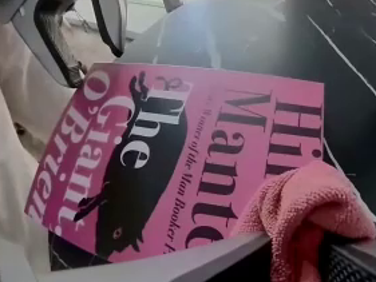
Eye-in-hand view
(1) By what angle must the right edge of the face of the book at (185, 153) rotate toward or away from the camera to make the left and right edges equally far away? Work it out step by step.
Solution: Normal (right, down, forward): x=-0.34, y=-0.42, z=-0.84
Result: turn it away from the camera by 22°
